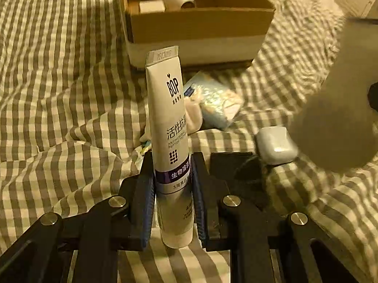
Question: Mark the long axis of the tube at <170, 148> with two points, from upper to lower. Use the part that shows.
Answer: <161, 47> and <180, 248>

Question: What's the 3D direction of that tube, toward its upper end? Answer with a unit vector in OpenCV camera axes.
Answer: x=-0.05, y=-0.90, z=-0.44

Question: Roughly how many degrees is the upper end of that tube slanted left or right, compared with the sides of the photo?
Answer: Left by 5°.

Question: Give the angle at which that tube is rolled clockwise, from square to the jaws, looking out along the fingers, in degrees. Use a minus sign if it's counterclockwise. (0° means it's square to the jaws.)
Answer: -5

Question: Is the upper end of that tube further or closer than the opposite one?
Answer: Closer.

